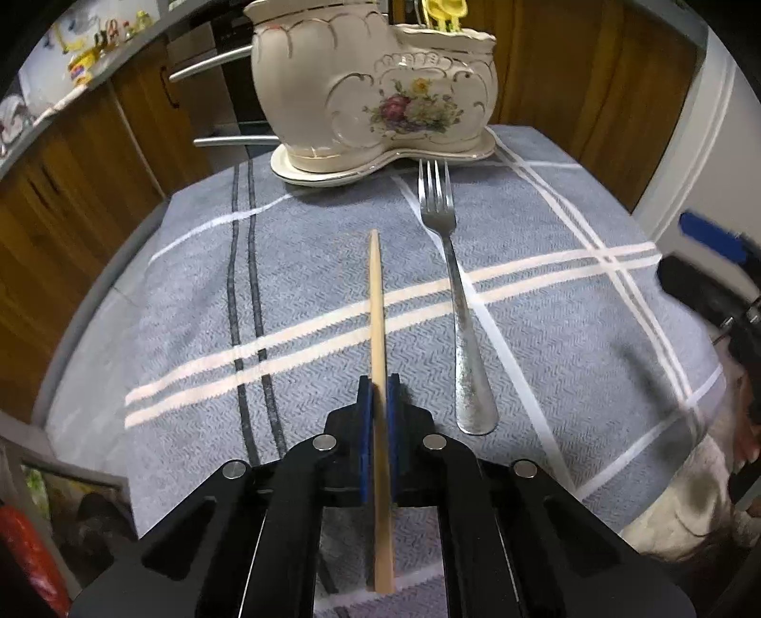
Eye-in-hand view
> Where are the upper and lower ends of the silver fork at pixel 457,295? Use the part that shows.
423,158 and 478,435
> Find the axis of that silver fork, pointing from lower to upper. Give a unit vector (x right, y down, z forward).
(-0.03, -0.86, 0.51)
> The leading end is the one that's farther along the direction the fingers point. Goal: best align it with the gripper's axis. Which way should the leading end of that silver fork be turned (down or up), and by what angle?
turn it down by 45 deg
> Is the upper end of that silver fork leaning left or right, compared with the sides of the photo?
left
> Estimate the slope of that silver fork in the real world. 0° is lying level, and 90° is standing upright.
0 deg
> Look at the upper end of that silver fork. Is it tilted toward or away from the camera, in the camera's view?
away
